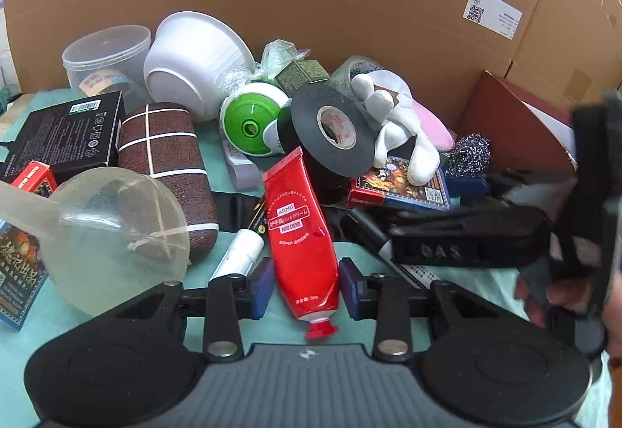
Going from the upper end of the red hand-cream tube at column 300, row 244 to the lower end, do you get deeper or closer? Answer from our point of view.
closer

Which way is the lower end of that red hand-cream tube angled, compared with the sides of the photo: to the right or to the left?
to the right

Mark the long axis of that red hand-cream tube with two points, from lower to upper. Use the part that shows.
column 321, row 337 and column 280, row 150

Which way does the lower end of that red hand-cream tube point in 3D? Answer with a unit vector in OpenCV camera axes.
(0.22, 0.87, -0.44)

